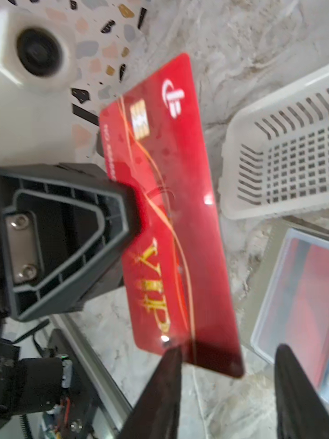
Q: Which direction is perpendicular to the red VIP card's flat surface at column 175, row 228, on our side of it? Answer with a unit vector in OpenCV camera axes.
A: (-0.76, 0.17, -0.62)
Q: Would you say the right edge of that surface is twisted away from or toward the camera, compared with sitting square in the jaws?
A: toward
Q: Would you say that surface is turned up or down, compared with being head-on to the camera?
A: down
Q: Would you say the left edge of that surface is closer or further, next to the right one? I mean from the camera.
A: further
